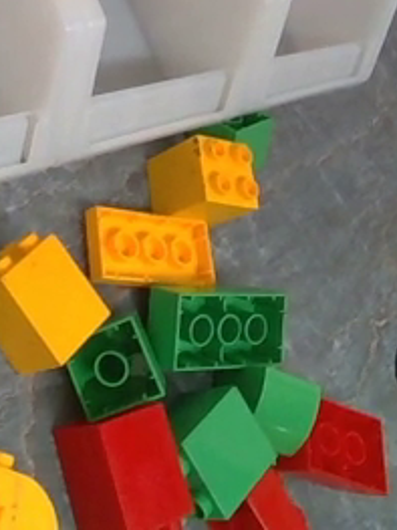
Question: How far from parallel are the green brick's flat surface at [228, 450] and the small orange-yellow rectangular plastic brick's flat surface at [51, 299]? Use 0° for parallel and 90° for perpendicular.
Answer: 2°.

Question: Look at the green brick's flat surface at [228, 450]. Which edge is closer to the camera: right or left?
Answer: The left edge.

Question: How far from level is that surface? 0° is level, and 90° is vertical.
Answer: 0°.

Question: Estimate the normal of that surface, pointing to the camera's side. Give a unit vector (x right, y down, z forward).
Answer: [0.66, -0.24, -0.71]

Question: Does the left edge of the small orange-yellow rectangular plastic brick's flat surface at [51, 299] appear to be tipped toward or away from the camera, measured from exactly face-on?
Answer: Toward the camera.

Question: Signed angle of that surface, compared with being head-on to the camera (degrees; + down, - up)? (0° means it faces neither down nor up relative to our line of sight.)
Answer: -13

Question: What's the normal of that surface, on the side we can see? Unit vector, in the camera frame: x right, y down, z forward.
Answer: [0.64, -0.24, -0.73]

